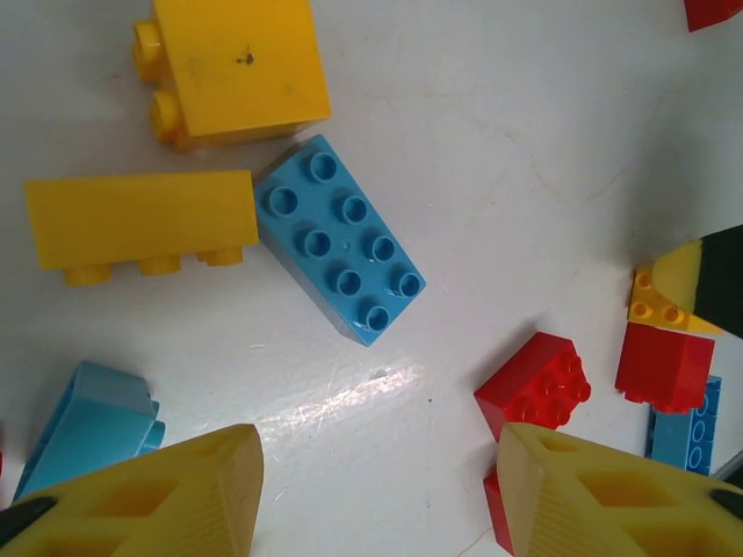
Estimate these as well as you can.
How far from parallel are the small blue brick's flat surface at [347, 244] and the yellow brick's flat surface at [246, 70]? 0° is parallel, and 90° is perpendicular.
1 degree
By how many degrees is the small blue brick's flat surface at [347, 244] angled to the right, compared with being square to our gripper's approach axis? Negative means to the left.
31
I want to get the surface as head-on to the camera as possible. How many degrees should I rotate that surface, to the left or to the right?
turn it 26 degrees left
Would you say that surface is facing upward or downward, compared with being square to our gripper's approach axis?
up
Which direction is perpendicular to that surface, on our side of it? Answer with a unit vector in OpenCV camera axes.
[0.48, 0.12, -0.87]
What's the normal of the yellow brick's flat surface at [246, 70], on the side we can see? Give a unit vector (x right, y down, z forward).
[0.49, 0.11, -0.87]
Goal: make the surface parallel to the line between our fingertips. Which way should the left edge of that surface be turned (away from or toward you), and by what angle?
turn it 30 degrees away from me
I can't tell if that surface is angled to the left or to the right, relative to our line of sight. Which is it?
right
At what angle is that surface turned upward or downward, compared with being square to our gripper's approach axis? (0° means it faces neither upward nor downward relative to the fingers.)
18 degrees up
